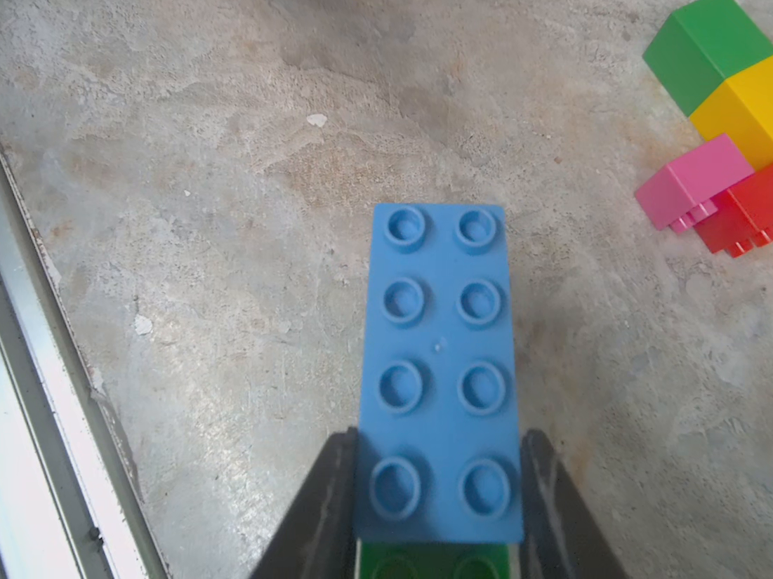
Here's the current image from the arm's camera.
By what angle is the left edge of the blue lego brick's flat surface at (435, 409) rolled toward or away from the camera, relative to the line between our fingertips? Away by 2°.
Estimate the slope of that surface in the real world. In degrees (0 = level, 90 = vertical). 7°.
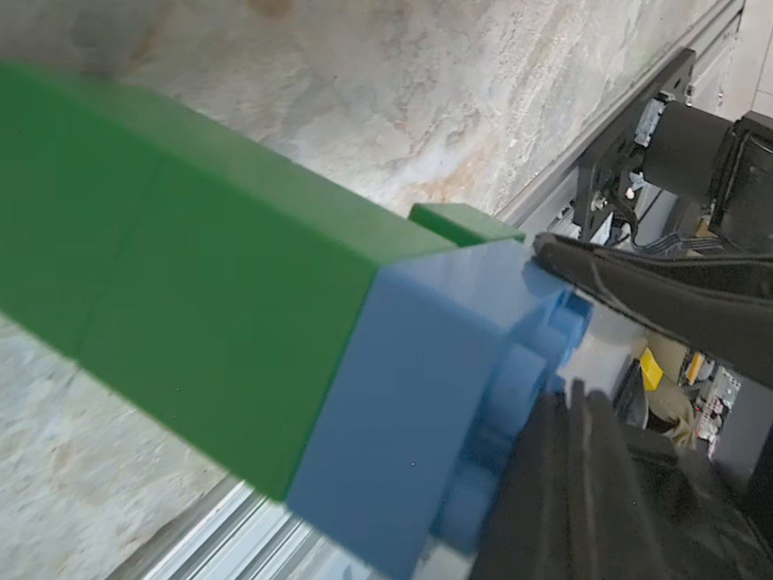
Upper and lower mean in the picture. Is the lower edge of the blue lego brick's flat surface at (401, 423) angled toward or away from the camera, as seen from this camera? Away.
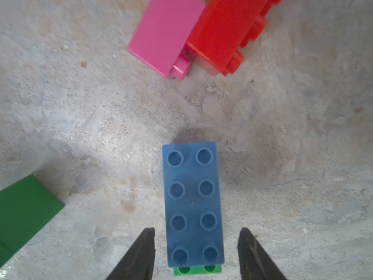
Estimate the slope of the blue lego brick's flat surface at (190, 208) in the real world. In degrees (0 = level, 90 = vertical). 22°.
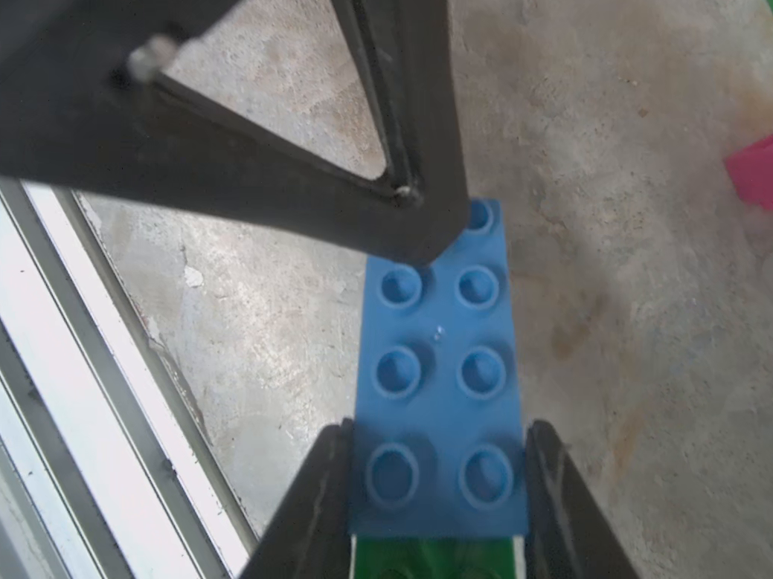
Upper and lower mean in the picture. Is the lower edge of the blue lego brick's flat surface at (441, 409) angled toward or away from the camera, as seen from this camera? Toward.
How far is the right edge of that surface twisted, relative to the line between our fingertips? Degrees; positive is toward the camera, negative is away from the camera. 0
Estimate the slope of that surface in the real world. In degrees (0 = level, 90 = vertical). 31°.
